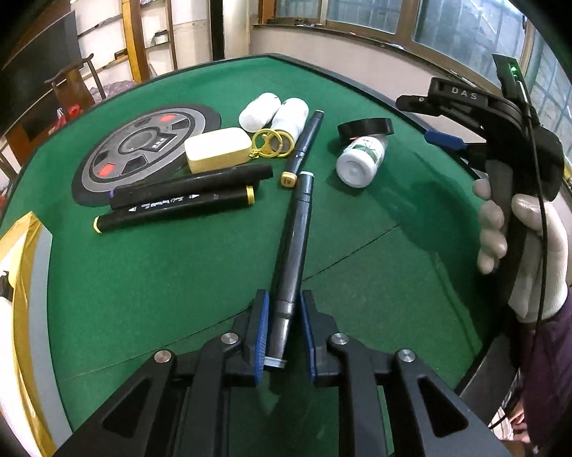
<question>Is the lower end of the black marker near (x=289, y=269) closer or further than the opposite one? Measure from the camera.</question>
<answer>closer</answer>
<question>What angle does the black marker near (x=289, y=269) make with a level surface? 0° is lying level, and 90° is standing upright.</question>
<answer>3 degrees</answer>
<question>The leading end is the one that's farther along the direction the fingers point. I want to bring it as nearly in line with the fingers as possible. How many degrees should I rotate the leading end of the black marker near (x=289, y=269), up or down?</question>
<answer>turn it 39 degrees down</answer>
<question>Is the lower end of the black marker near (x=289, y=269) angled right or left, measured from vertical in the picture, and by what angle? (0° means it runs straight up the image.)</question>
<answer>9 degrees left</answer>
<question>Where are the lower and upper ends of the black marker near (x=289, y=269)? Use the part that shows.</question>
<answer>(x=272, y=366) and (x=304, y=171)</answer>
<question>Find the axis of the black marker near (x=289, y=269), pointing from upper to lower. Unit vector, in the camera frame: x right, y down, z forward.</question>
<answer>x=-0.15, y=0.77, z=-0.62</answer>
